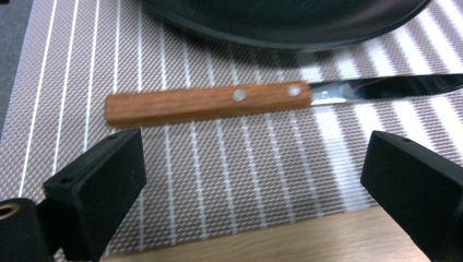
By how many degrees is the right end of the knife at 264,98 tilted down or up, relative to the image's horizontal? up by 5 degrees
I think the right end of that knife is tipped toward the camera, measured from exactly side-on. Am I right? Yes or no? no
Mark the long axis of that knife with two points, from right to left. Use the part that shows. 462,81 and 104,113
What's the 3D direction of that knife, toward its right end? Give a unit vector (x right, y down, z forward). x=0.98, y=-0.11, z=0.18
